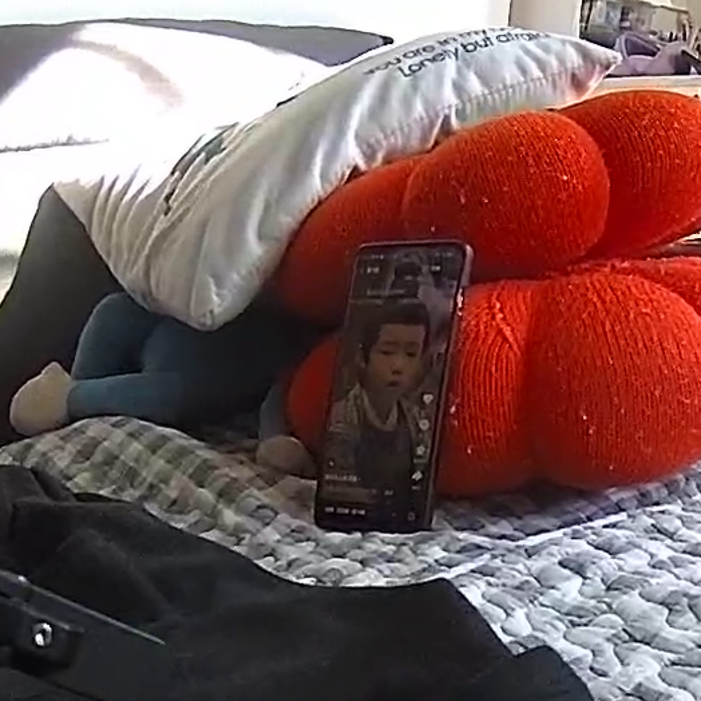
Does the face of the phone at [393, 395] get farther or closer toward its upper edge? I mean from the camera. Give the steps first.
Normal (right, down, forward): (-0.52, -0.21, -0.83)
Result: farther

